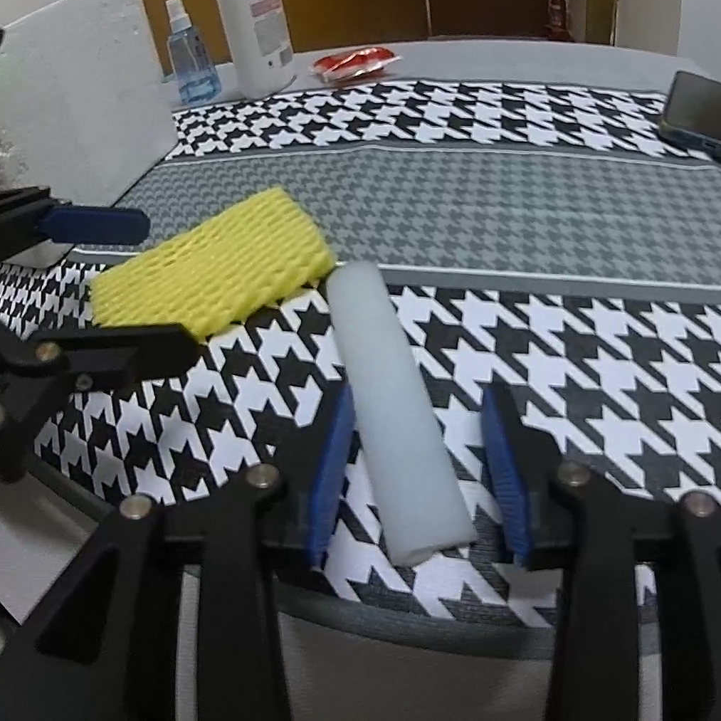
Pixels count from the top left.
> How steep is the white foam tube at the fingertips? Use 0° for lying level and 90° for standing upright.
0°
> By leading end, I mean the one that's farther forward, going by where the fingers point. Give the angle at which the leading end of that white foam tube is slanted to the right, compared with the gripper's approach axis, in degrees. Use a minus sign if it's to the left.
-18
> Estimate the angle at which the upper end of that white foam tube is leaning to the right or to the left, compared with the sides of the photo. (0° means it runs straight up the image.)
17° left
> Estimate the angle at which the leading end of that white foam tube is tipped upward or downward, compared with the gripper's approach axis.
28° up
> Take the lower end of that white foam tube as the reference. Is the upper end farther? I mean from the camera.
yes
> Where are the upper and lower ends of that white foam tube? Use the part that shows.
[351, 262] and [439, 558]
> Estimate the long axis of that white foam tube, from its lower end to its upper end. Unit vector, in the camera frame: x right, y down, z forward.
(-0.19, -0.77, 0.61)
